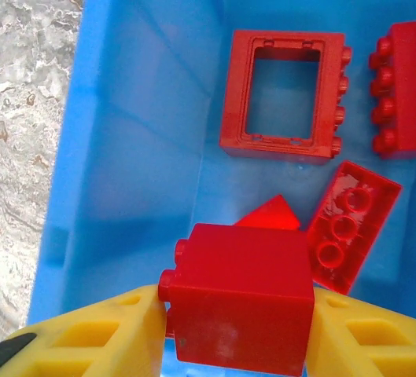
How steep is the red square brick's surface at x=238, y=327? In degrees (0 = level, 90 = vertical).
28 degrees
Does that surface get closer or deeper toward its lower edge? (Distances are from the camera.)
Deeper
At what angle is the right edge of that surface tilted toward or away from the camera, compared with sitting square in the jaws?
Toward by 7 degrees
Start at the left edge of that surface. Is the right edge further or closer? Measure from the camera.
Closer
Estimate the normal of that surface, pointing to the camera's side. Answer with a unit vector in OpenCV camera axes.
(-0.20, 0.42, -0.89)
